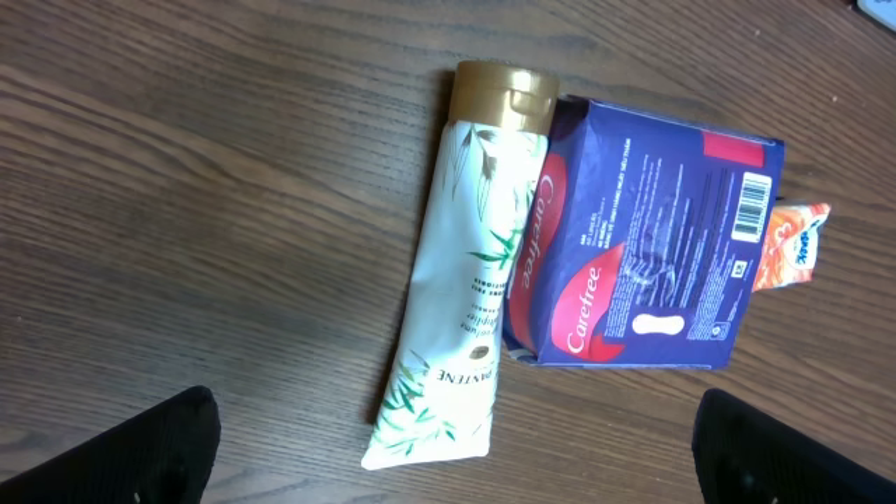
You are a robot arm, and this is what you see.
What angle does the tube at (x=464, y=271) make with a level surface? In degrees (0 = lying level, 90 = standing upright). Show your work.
Ends: upper (x=508, y=66); lower (x=419, y=481)
Axis, lower to upper (right, down, forward): (0.19, -0.94, -0.27)
Up: (0.23, 0.21, -0.95)
Result: 6°

